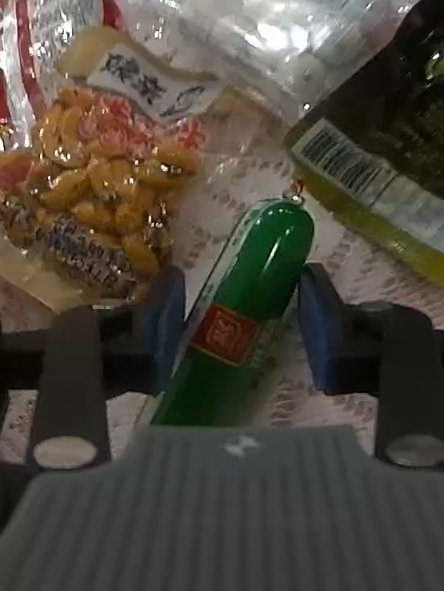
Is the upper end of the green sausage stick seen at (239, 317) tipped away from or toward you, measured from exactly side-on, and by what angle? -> 7° toward me
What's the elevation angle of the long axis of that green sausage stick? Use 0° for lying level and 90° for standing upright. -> 10°
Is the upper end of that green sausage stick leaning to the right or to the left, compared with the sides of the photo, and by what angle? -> 24° to the right
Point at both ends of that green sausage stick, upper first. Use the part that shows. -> (292, 195) and (183, 437)
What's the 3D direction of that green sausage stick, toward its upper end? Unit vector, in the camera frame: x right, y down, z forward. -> [0.40, -0.91, -0.09]
